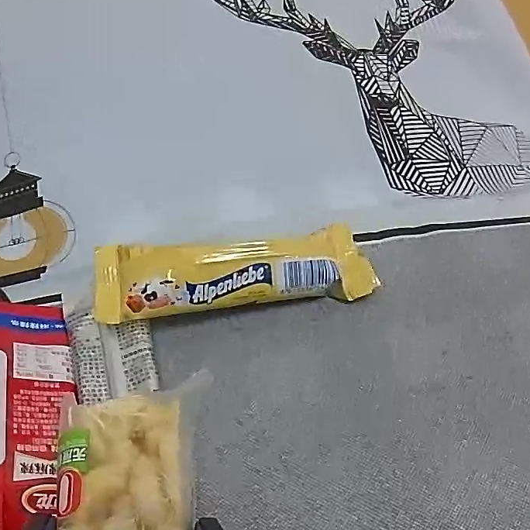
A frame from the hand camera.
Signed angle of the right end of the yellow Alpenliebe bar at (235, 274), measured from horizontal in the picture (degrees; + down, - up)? -7
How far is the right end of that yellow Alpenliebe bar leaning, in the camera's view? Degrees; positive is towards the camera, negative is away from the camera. -5
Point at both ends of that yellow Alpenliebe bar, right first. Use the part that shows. (377, 260) and (92, 293)
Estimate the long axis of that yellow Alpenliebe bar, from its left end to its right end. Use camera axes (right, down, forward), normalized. x=0.99, y=-0.12, z=0.13
